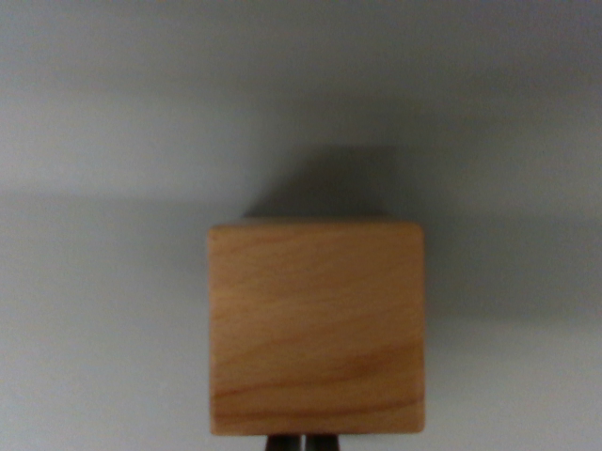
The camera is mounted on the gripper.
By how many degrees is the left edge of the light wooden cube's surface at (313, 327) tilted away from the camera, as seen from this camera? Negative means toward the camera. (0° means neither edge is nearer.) 0
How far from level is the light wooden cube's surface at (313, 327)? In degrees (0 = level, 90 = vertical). 4°.
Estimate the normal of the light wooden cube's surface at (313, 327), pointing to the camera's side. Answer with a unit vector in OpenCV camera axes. [-0.02, 0.03, -1.00]
